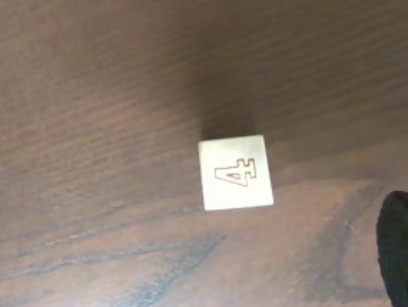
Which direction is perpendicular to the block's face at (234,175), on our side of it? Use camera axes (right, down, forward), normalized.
x=-0.05, y=-0.07, z=-1.00
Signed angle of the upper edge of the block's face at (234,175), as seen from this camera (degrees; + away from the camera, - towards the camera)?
1
